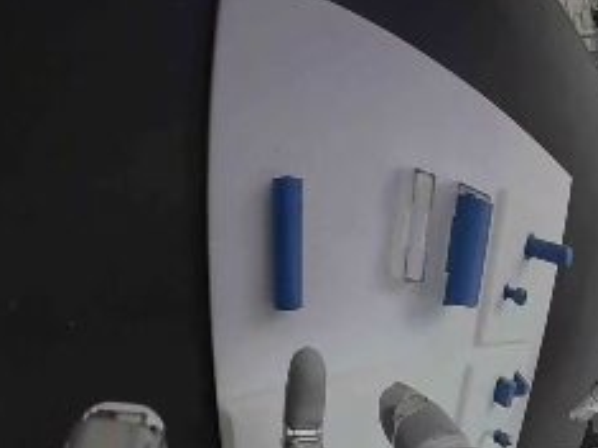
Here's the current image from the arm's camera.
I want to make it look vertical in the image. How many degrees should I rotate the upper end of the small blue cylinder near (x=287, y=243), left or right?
0°
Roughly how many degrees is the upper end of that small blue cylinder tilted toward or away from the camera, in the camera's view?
Toward the camera by 6°
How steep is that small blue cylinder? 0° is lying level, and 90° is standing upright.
2°
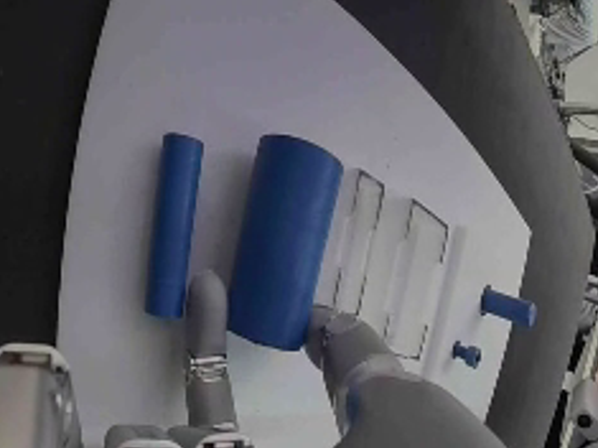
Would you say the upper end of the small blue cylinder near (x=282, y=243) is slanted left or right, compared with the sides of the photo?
Right
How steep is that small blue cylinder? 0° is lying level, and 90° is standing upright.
6°
